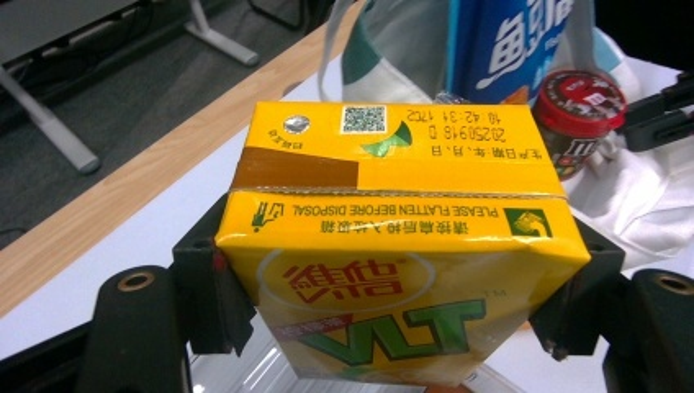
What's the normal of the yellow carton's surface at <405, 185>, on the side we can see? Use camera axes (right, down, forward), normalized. x=-0.03, y=-0.57, z=-0.82
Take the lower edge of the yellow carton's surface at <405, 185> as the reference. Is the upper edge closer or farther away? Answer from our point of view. farther away
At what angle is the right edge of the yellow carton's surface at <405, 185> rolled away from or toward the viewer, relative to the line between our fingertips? 2° toward the viewer
